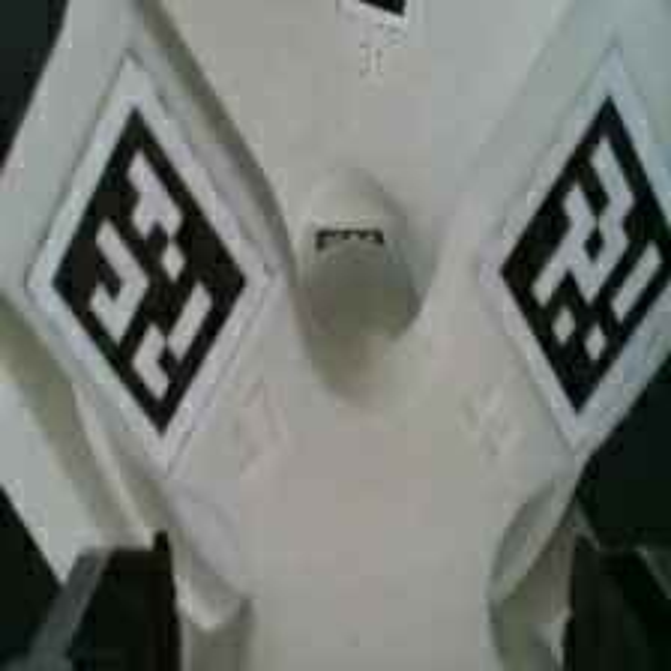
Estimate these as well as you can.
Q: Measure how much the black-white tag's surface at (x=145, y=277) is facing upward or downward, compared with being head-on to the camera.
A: 18 degrees down
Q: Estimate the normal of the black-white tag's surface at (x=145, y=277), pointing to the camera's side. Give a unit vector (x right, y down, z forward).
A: (0.03, 0.35, -0.94)
